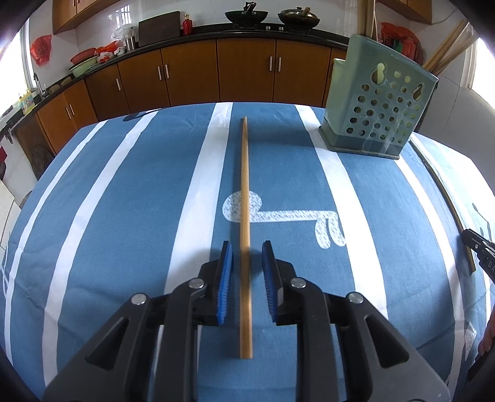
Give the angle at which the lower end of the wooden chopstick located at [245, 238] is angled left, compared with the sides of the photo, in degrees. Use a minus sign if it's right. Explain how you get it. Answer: Ends: lower [246, 358]; upper [244, 116]
Result: 0
